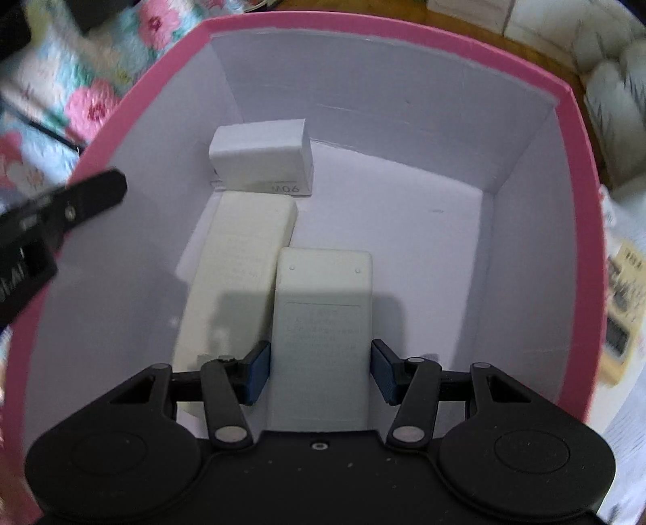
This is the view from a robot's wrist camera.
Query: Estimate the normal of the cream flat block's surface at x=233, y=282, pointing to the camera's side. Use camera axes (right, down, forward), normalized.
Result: (-0.07, -0.34, -0.94)
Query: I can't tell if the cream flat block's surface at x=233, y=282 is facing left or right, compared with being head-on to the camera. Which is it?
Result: left
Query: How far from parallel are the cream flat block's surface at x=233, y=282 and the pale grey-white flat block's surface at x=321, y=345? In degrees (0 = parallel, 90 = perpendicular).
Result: 3 deg
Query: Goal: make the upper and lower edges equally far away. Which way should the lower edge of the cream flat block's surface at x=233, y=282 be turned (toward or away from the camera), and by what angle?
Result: turn it 17 deg away from the camera
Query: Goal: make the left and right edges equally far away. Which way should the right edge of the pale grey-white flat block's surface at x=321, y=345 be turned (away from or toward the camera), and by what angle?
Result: turn it 2 deg away from the camera
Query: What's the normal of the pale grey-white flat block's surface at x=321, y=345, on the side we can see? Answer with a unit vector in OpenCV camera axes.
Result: (-0.03, -0.36, -0.93)
